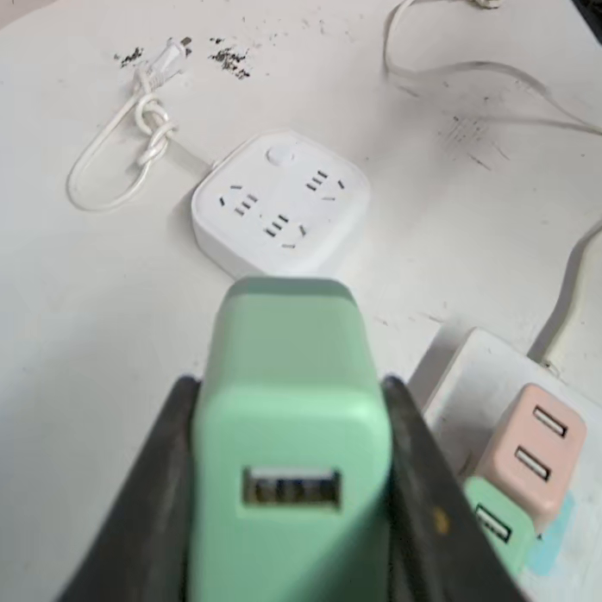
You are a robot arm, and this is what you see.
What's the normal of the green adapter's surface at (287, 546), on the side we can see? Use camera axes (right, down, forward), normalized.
x=0.05, y=0.32, z=-0.95
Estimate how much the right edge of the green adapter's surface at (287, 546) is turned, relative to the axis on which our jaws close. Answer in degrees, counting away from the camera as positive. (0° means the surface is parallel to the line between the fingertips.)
1
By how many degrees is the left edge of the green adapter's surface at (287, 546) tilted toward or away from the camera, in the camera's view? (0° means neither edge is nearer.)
toward the camera by 2°
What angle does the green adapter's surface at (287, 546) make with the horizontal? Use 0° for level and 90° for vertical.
50°
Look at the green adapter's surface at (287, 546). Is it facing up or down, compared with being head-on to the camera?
down
